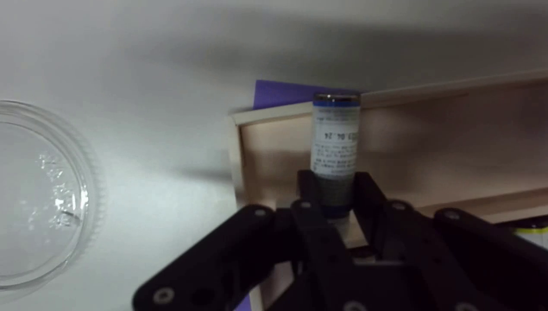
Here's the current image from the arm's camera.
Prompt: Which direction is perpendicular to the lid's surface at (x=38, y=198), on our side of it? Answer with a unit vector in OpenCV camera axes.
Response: [0.07, 0.04, -1.00]

